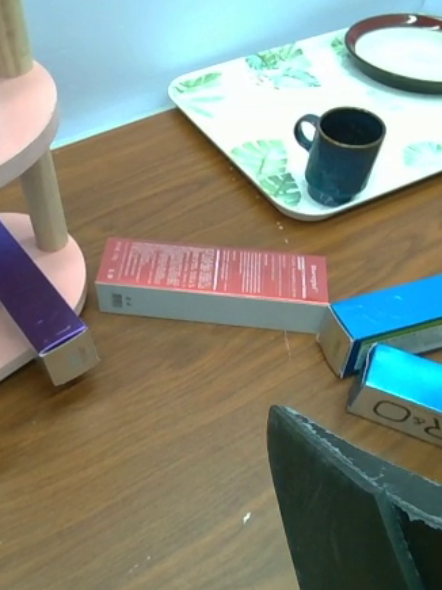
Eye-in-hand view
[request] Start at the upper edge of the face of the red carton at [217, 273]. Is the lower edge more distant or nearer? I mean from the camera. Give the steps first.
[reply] Normal (right, down, forward): (0.08, -0.63, -0.77)
Result: Nearer.
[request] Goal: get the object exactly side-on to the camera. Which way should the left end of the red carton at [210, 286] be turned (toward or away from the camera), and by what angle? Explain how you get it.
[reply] Ends: left [97, 274]; right [328, 298]
Axis, right to left (right, down, forward): (-0.99, -0.11, -0.03)
Result: 0 deg.
